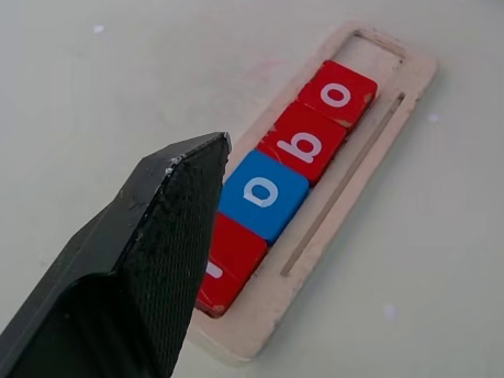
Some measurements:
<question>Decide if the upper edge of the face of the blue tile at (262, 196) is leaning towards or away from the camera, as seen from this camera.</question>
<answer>Away</answer>
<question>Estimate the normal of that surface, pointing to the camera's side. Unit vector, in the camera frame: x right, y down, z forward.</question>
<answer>x=-0.07, y=-0.41, z=-0.91</answer>
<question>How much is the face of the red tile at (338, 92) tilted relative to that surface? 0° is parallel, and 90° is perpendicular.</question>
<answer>3 degrees</answer>
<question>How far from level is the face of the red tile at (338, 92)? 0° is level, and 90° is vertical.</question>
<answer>2 degrees</answer>
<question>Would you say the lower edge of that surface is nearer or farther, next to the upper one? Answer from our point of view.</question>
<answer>Nearer</answer>
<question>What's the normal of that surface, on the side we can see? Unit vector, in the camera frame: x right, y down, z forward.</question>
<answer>x=-0.09, y=-0.37, z=-0.92</answer>
